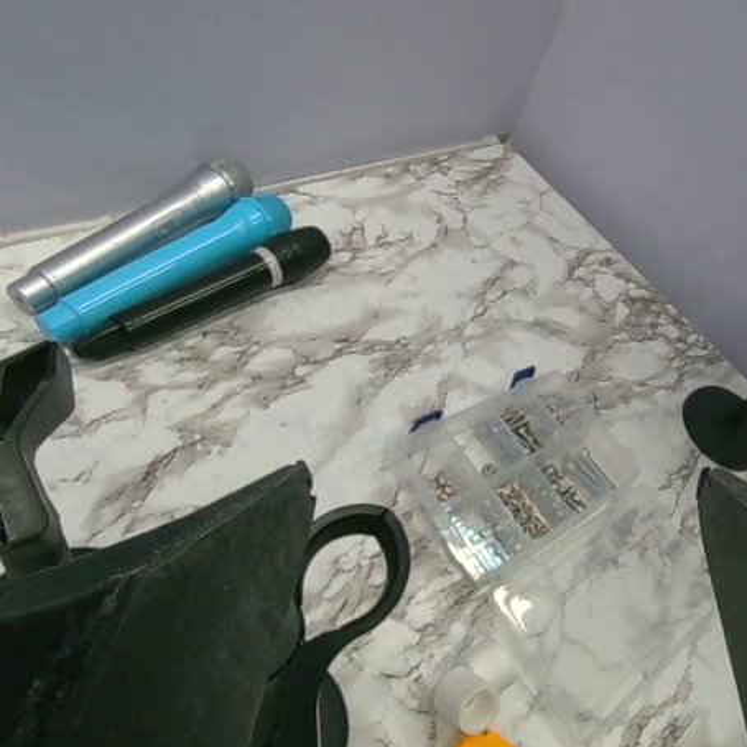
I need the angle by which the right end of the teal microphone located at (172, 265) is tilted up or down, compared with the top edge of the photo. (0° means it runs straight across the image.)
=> 27 deg up.
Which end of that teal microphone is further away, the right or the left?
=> Right.
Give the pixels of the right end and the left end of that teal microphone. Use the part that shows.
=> (287, 206) and (42, 331)
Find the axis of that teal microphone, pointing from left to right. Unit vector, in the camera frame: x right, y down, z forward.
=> [0.66, -0.55, 0.52]
